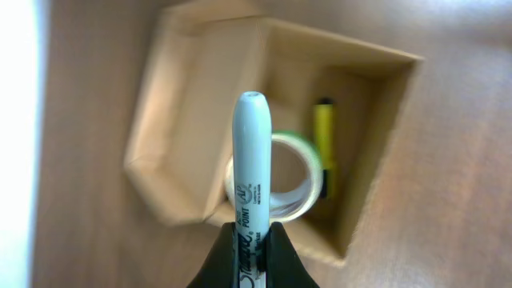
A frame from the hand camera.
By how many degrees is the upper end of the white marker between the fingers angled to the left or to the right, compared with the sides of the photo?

0°

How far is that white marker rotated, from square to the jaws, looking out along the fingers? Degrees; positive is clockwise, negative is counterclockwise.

0

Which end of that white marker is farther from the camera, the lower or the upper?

The lower end

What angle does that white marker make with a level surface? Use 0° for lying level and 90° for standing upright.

12°

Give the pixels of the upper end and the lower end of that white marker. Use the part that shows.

column 252, row 92 and column 252, row 287

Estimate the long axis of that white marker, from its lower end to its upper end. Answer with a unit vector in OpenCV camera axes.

(0.00, -0.96, -0.29)

